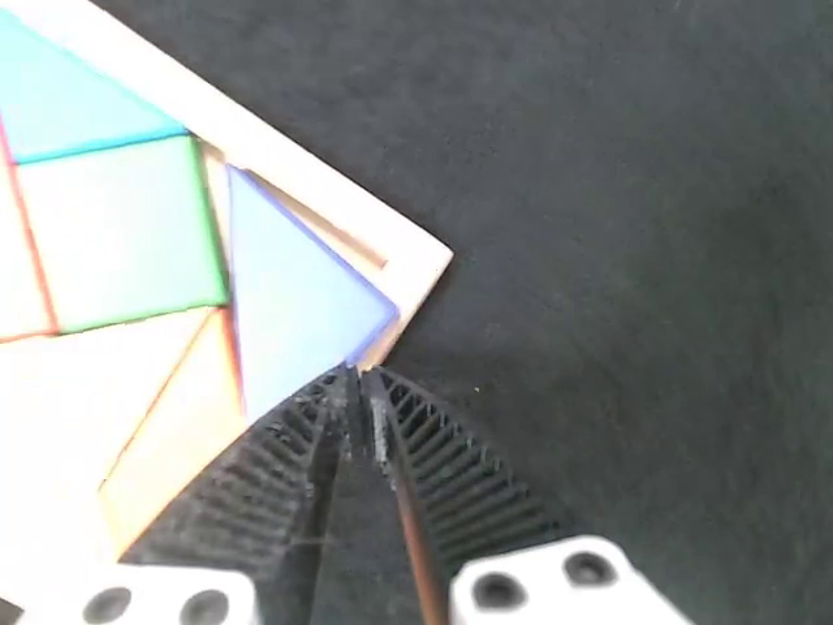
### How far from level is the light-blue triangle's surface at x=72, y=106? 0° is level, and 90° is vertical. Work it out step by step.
Normal (right, down, forward): (0.12, 0.16, -0.98)
Up: (0.11, 0.17, -0.98)
Result: 1°

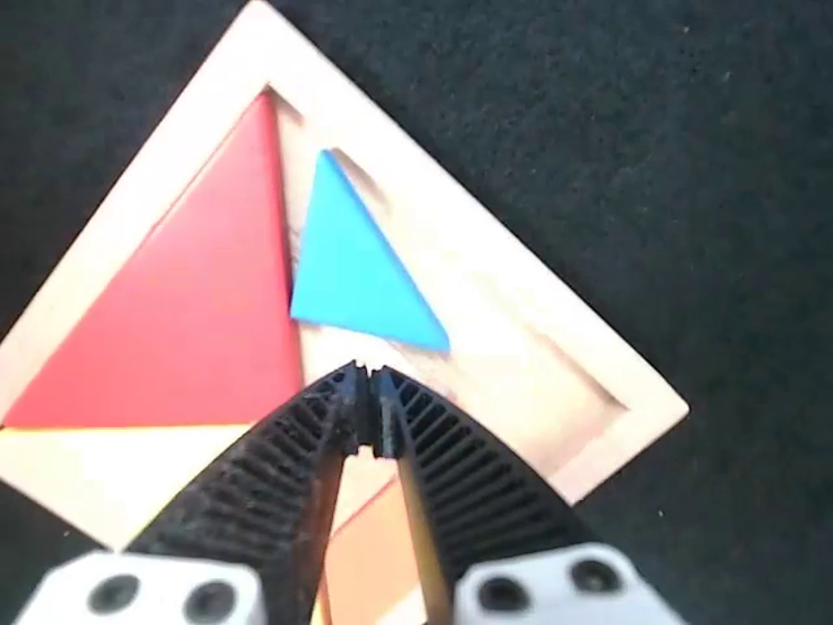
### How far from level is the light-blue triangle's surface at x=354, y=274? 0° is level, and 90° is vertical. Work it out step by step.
Normal (right, down, forward): (0.03, 0.36, -0.93)
Up: (0.01, 0.37, -0.93)
Result: 1°

